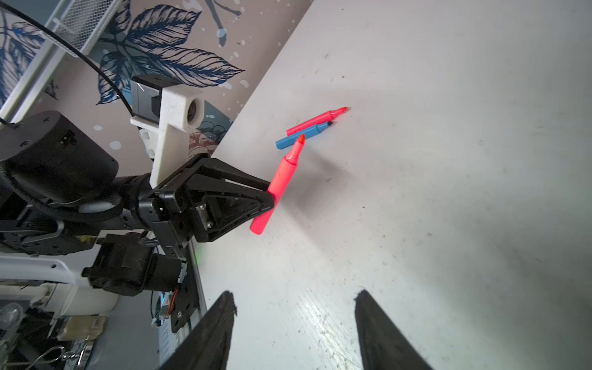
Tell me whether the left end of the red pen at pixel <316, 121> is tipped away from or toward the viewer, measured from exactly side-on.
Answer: Away from the viewer.
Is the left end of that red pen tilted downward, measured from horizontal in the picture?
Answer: Yes.
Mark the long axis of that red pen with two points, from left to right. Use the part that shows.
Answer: <286, 132> and <347, 109>
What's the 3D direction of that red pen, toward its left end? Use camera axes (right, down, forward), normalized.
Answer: x=-0.82, y=0.16, z=0.56
